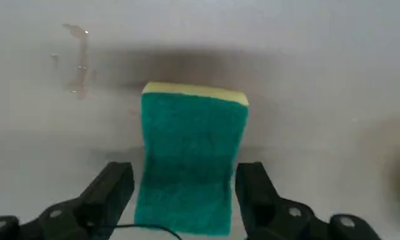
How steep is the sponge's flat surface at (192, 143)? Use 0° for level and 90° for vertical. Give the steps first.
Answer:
Normal (right, down, forward): x=-0.01, y=0.40, z=-0.92
Up: x=0.02, y=0.37, z=-0.93
Result: 3 degrees
